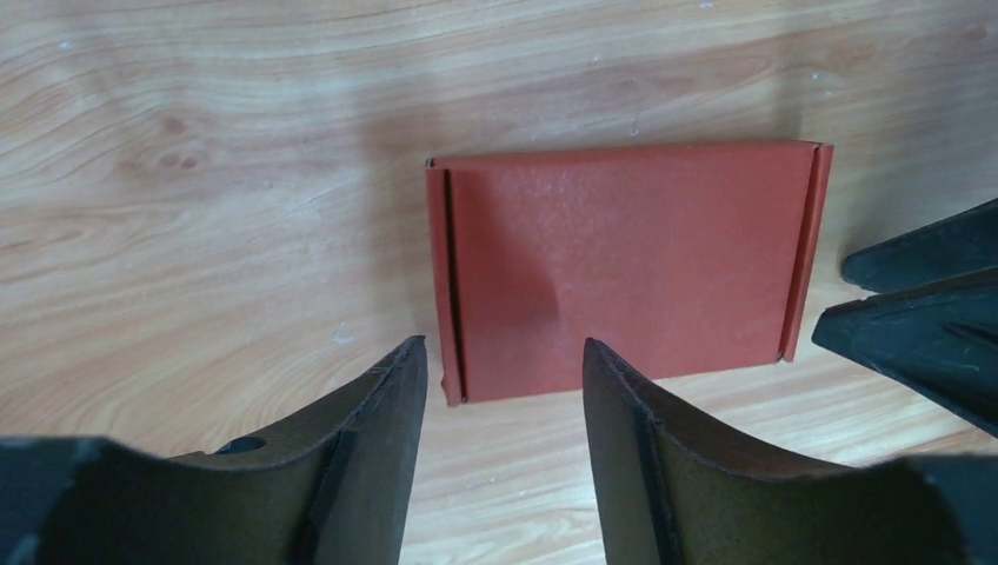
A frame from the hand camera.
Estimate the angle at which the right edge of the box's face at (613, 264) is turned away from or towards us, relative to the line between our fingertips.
Away from us by 9 degrees.
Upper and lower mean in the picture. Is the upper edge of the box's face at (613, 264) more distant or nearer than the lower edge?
Nearer.
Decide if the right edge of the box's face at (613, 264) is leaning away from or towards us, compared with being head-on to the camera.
Away from us.
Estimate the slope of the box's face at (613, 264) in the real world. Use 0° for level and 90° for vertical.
0 degrees.
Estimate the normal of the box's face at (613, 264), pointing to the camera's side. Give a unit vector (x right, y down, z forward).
[0.15, 0.35, -0.93]
